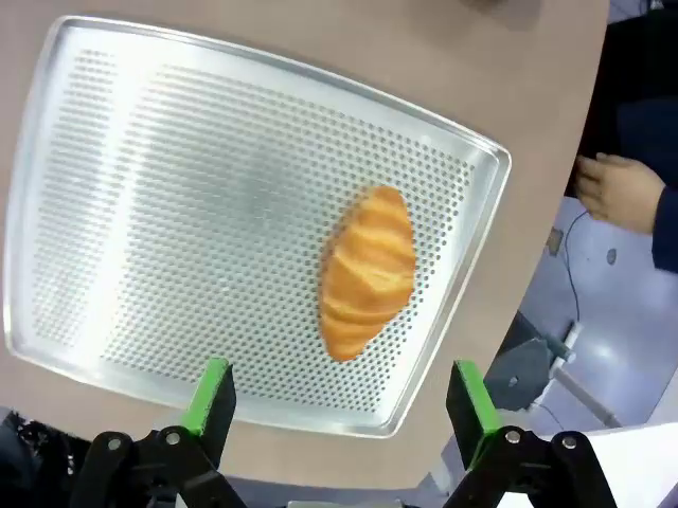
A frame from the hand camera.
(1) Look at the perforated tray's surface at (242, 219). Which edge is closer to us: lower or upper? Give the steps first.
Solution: Normal (right, down, forward): (0.18, 0.27, -0.94)
Result: Upper.
